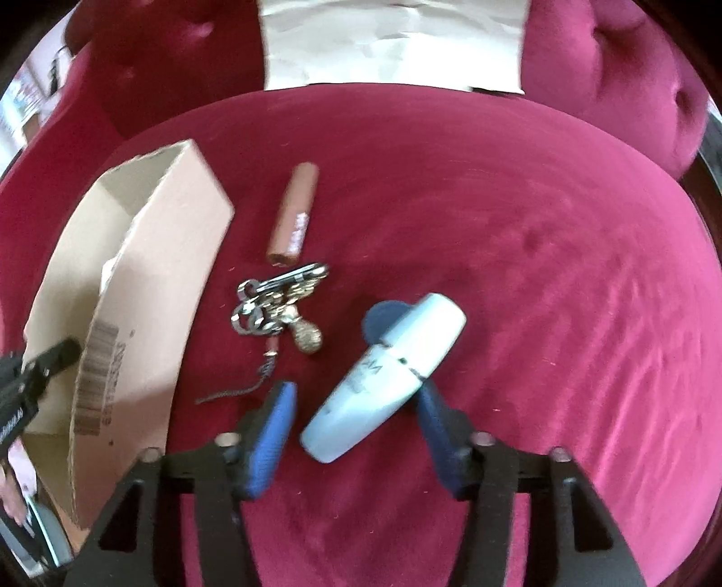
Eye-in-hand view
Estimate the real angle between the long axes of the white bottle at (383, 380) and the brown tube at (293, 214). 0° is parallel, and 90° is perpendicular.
39 degrees
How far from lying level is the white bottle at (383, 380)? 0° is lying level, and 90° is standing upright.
5 degrees
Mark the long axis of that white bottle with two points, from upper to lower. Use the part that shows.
(451, 300) and (311, 456)
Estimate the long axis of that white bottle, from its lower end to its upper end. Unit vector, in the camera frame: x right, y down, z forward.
(0.67, -0.73, 0.15)
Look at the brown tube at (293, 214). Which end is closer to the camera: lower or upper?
the lower end
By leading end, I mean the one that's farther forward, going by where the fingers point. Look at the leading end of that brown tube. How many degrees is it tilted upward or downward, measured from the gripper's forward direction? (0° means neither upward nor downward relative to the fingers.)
58 degrees upward
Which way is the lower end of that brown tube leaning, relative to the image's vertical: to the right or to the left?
to the left
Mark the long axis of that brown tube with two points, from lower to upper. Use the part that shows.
(281, 267) and (307, 162)
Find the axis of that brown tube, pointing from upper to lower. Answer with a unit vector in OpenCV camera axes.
(-0.07, 0.93, -0.36)
